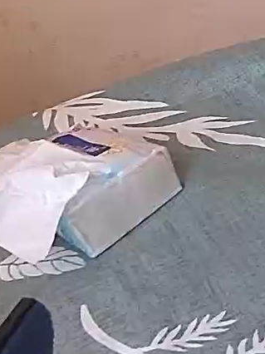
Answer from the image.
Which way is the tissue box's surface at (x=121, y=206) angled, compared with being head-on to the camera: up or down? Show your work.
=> Normal (right, down, forward): (0.56, 0.20, -0.80)
Result: Down
